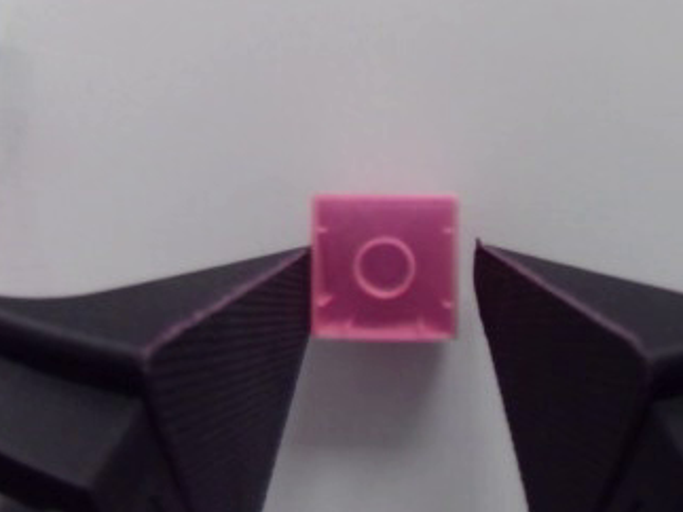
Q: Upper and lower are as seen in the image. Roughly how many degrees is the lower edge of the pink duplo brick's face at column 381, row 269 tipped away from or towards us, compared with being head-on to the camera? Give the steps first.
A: Normal (right, down, forward): x=-0.12, y=0.09, z=-0.99
Result: away by 7 deg
